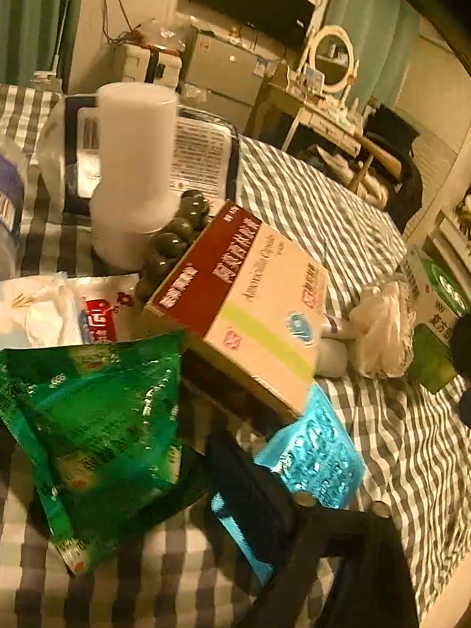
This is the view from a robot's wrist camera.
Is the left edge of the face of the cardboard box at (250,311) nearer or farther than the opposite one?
nearer
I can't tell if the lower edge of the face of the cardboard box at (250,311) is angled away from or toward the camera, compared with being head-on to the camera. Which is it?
toward
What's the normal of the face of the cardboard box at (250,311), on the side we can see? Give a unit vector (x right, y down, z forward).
(0.49, -0.54, -0.68)
